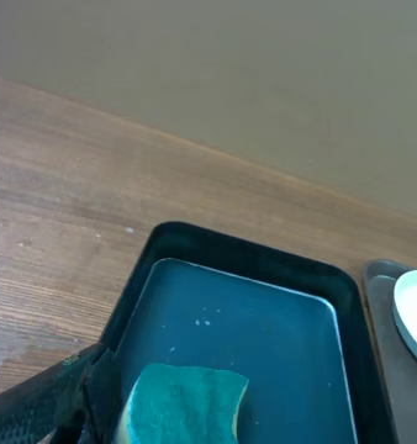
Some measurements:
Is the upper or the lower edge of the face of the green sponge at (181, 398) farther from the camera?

The upper edge.

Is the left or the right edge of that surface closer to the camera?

The left edge.

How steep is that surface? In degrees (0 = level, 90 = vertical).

5 degrees.

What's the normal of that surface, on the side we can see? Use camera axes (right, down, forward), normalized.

(0.23, -0.76, -0.61)

